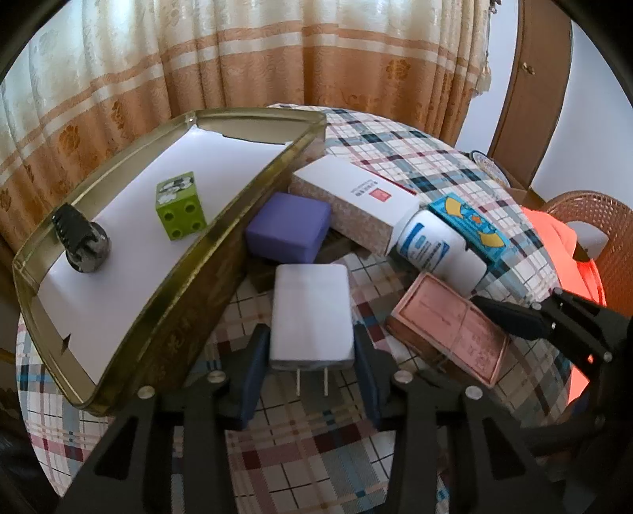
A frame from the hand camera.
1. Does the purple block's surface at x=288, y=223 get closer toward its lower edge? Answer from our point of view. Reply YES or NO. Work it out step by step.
Normal (right, down, forward): x=0.05, y=-0.62, z=-0.79
Result: YES
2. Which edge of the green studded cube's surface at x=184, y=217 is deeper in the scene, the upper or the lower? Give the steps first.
Normal (right, down, forward): x=0.45, y=0.64, z=-0.62
Result: Lower
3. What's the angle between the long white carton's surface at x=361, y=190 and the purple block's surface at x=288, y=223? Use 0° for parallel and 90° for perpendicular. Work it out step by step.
Normal (right, down, forward): x=0.03, y=-0.62, z=-0.78
Other normal: x=0.05, y=-0.62, z=-0.79
Result: 1 deg
